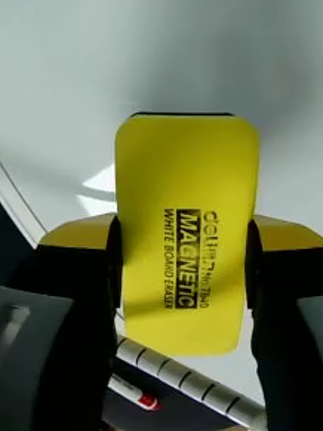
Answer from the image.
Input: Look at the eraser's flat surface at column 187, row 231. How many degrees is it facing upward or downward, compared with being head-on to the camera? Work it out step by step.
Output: Normal (right, down, forward): x=-0.08, y=0.37, z=-0.93
Result: 25° down
